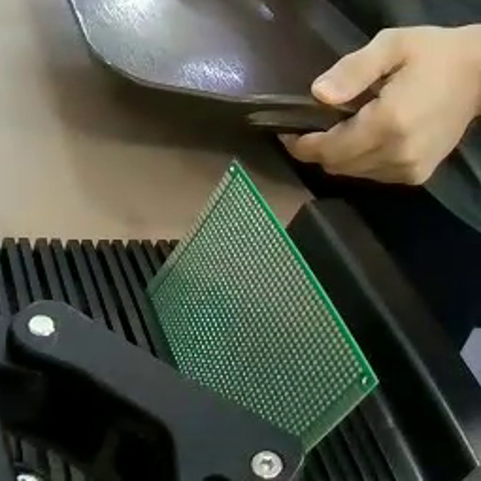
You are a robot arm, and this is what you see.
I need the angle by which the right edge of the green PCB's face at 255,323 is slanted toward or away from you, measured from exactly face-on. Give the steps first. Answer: Normal (right, down, forward): [-0.74, -0.17, -0.65]
Result: 46 degrees toward
